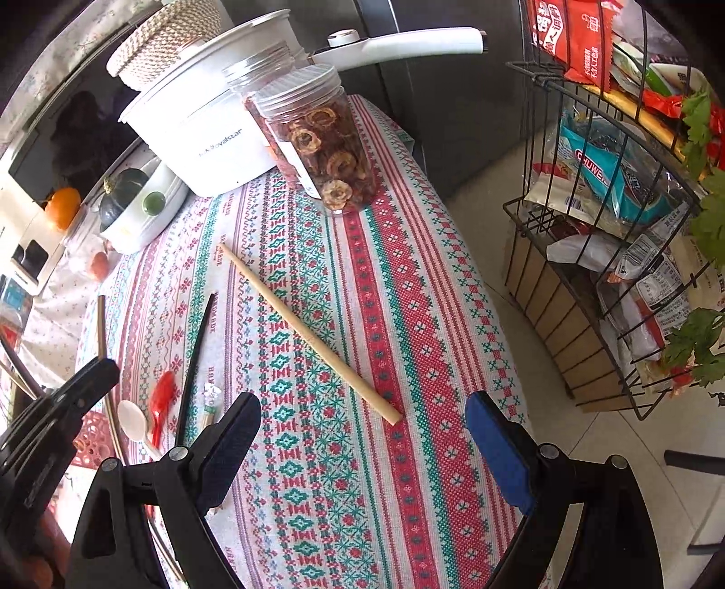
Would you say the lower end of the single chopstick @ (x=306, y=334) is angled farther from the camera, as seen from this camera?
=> no
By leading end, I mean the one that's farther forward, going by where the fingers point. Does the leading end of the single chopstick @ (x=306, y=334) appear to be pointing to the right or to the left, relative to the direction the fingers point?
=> left
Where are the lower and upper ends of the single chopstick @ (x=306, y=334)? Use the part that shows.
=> (x=399, y=422) and (x=220, y=242)
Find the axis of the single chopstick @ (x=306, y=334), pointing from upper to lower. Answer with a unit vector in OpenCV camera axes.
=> [0.69, 0.51, -0.51]
